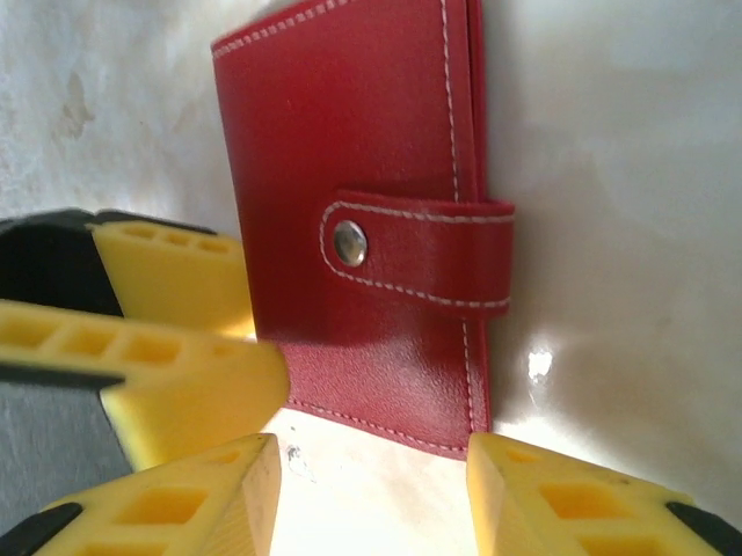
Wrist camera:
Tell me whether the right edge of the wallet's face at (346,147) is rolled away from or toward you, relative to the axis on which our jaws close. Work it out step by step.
Normal (right, down, forward): x=-0.58, y=0.25, z=-0.77
Line between the fingertips: x=1.00, y=0.00, z=0.00
Result: toward
